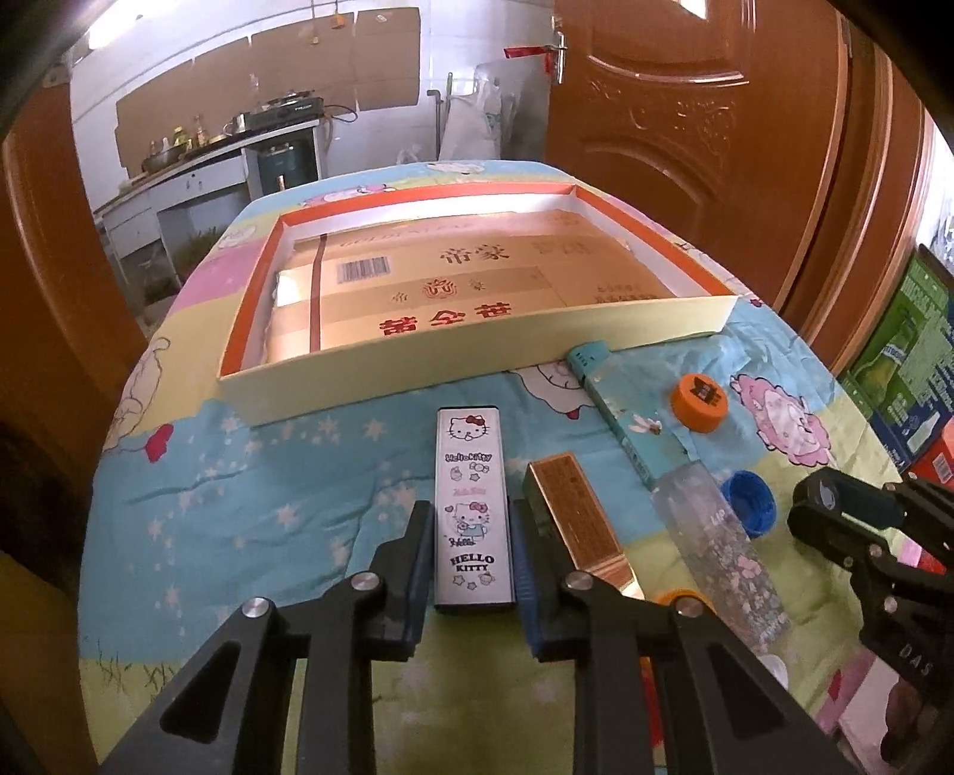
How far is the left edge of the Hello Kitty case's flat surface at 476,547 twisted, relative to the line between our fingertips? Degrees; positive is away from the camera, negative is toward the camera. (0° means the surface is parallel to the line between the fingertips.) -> -1
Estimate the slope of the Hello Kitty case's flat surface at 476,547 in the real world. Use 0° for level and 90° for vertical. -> 5°
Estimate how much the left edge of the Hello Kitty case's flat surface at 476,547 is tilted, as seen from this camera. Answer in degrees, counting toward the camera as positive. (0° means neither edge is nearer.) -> 2
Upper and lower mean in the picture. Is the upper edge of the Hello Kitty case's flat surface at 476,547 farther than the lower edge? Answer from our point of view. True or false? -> true
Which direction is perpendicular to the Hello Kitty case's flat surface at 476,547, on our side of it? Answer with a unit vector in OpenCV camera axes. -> [0.03, -0.62, -0.78]
